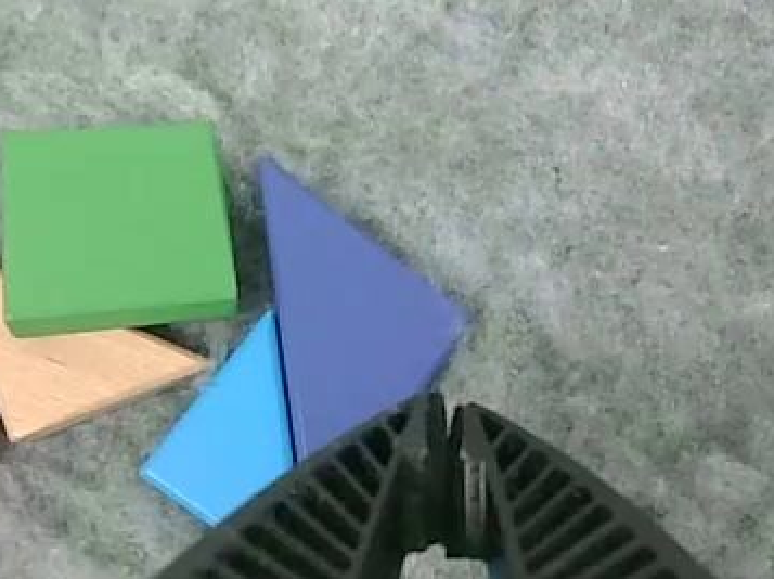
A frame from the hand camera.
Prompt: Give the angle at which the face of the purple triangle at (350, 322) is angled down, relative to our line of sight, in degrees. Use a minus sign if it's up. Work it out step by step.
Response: Normal (right, down, forward): x=0.07, y=-0.24, z=-0.97
Result: -12

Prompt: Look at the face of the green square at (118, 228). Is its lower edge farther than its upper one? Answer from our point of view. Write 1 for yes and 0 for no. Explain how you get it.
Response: Normal (right, down, forward): x=0.09, y=-0.34, z=-0.93
Result: 0

